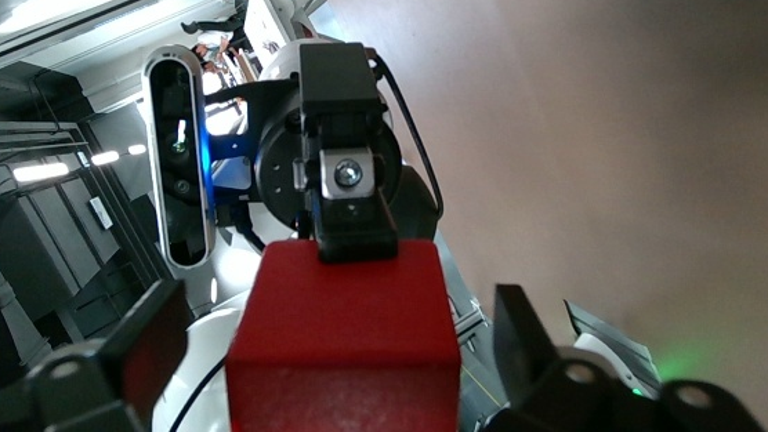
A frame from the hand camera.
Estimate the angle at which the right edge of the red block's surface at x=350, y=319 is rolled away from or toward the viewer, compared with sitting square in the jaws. Toward by 1 degree.
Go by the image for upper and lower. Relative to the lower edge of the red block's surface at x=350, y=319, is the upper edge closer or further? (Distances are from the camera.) Further.
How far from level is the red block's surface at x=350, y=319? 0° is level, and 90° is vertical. 73 degrees.
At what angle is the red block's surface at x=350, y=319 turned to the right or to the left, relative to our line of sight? Left by 4 degrees.
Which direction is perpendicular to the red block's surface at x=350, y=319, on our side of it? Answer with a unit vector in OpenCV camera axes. x=-0.02, y=-0.85, z=-0.53
